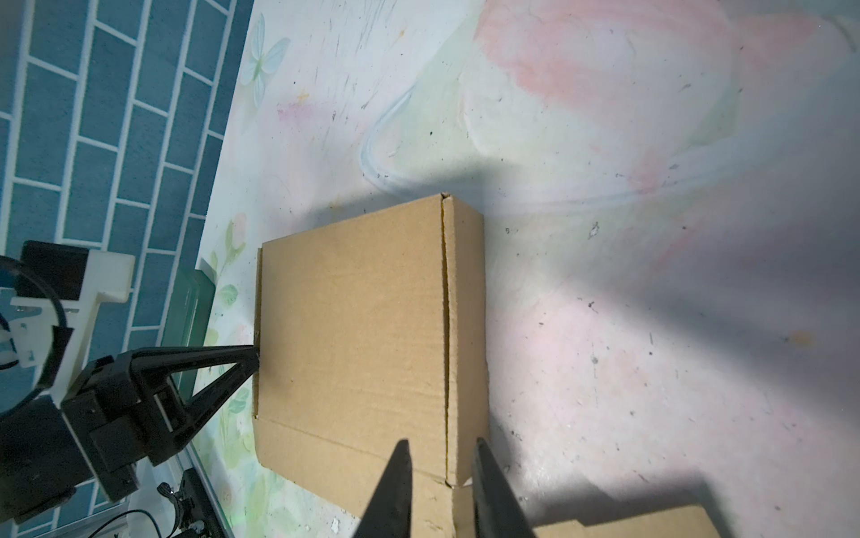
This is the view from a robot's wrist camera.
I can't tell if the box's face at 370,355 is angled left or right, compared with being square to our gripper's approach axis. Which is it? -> Left
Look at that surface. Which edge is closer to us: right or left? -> The right edge
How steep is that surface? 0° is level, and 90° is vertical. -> 1 deg
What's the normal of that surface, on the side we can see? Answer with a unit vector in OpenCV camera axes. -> x=-0.59, y=-0.08, z=-0.80
